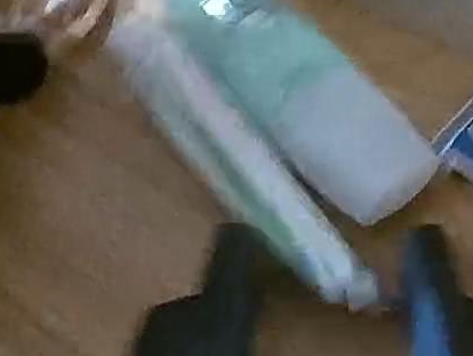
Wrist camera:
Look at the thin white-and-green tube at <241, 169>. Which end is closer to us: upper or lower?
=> Lower.
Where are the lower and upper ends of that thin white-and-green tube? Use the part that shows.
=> <372, 309> and <115, 24>
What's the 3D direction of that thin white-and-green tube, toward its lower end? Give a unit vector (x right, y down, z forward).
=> x=0.59, y=0.66, z=-0.46
